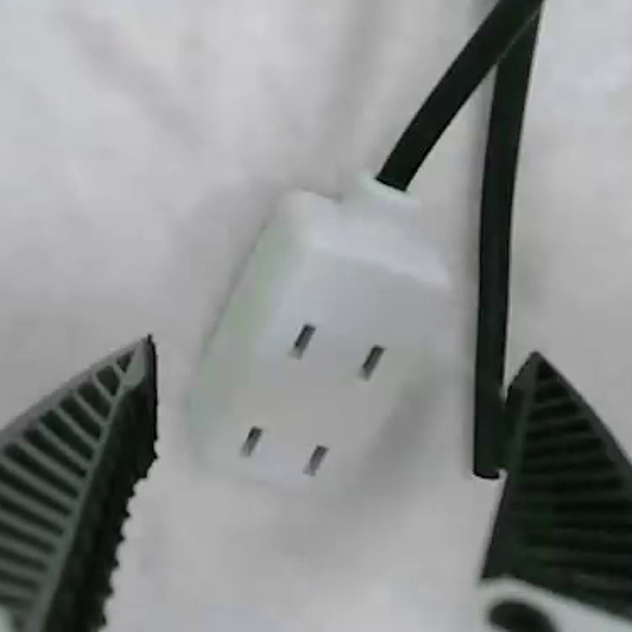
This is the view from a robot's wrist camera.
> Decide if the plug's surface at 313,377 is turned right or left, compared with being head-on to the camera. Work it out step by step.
Normal (right, down, forward): (0.15, 0.57, -0.80)
Result: right
